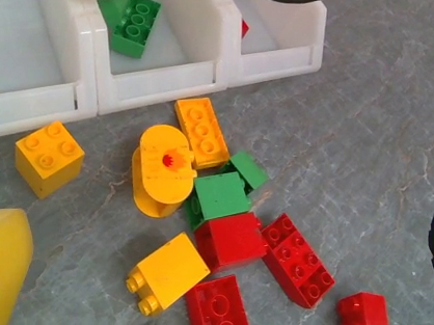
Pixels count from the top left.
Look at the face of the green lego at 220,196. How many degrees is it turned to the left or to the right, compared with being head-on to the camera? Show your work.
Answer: Normal (right, down, forward): x=0.34, y=-0.42, z=-0.84
Result: right by 22 deg
